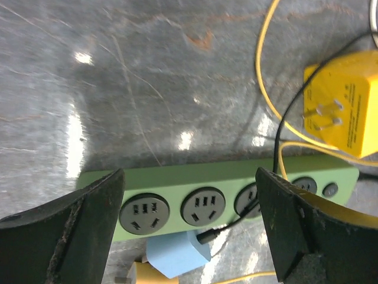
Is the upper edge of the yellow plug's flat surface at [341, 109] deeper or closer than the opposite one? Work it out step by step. Normal (right, down, forward): [-0.93, 0.32, -0.16]
Result: Closer
